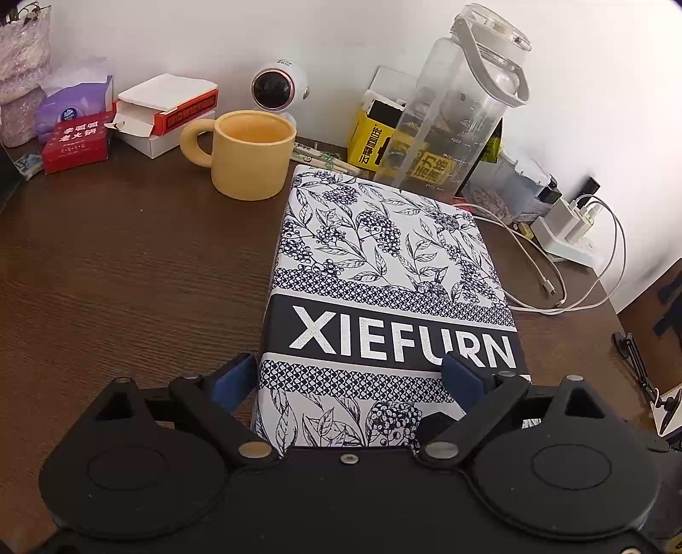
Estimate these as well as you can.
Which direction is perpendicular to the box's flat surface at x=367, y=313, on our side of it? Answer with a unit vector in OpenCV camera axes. x=0.25, y=-0.60, z=-0.76
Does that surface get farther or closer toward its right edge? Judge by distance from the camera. Farther
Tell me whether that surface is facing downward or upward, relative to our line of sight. Up
